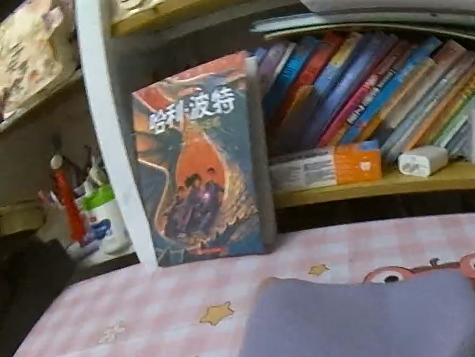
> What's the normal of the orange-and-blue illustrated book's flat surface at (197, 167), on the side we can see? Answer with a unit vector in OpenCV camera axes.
(-0.49, 0.13, -0.86)
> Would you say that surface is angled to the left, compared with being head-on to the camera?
Yes
